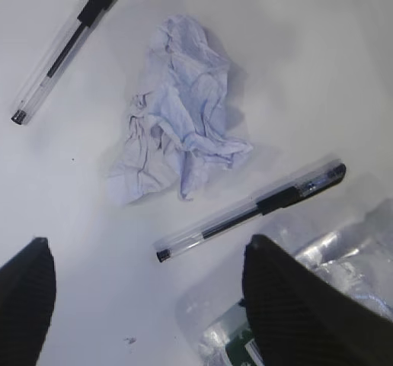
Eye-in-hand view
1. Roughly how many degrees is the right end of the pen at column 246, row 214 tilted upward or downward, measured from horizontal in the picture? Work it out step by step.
Ends: right column 347, row 169; left column 156, row 255
Result: up by 24°
